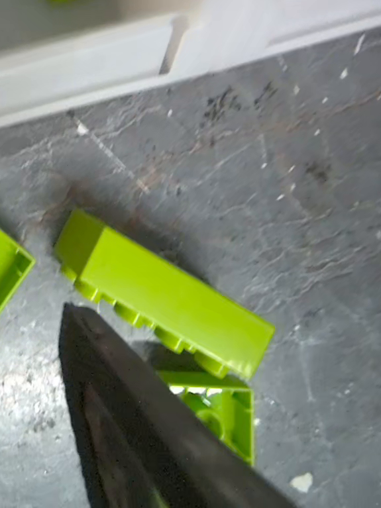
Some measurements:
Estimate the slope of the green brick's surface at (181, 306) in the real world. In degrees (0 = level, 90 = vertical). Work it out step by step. Normal (right, down, forward): x=0.48, y=0.25, z=-0.84
Up: x=0.49, y=0.23, z=-0.84
Result: 1 degree
